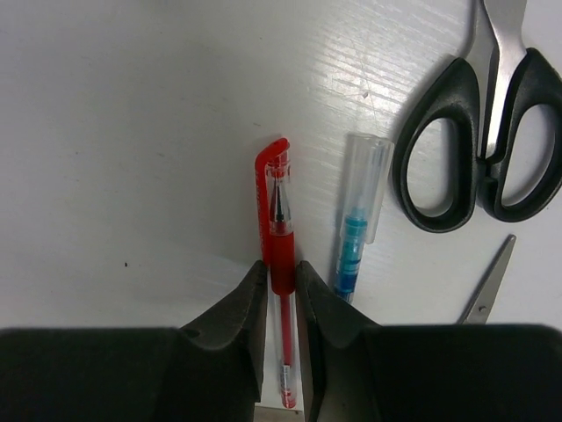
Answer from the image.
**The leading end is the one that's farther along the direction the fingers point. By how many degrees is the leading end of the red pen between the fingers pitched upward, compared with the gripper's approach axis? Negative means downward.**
71

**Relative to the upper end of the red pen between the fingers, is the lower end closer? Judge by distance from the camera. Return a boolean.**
False

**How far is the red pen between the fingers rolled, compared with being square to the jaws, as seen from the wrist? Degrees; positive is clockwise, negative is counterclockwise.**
-3

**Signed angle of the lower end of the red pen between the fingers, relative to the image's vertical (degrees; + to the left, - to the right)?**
-4

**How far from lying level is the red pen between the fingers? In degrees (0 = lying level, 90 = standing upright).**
0 deg.

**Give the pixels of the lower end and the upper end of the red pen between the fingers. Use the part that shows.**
x=290, y=408 and x=269, y=139

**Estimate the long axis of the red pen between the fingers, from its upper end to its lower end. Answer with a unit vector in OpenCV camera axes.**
[0.06, 0.87, 0.48]

